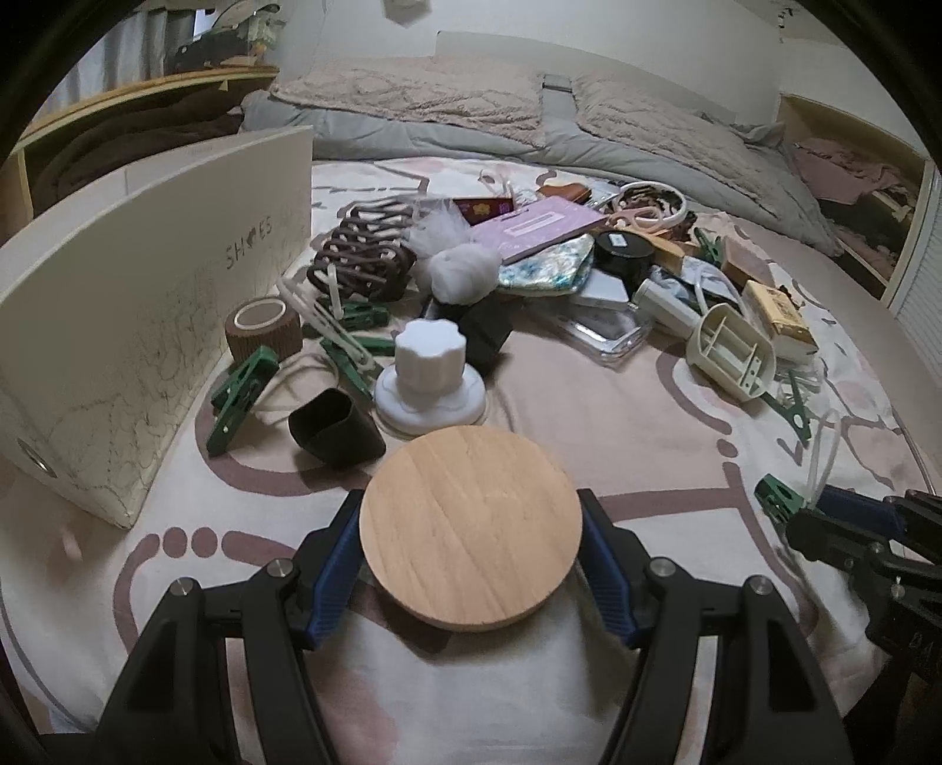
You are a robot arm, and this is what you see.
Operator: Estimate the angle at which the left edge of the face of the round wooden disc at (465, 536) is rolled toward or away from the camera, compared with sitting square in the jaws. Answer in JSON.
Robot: {"direction": "away", "degrees": 2}
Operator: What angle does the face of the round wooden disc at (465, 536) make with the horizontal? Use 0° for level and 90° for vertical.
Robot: 5°
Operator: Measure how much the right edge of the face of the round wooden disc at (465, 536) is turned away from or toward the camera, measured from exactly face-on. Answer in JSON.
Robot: {"direction": "toward", "degrees": 1}
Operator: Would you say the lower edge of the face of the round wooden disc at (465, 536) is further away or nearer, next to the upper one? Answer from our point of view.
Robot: Nearer
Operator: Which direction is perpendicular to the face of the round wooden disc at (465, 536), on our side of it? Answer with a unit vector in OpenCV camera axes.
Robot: x=-0.01, y=-0.73, z=-0.68
